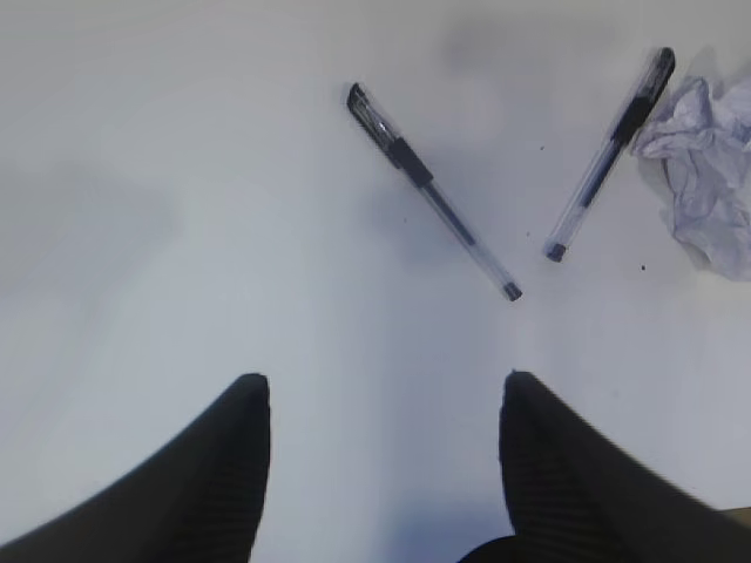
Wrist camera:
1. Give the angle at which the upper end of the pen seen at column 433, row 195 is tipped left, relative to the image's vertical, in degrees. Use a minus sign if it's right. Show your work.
Ends: upper column 348, row 89; lower column 516, row 299
Result: 39
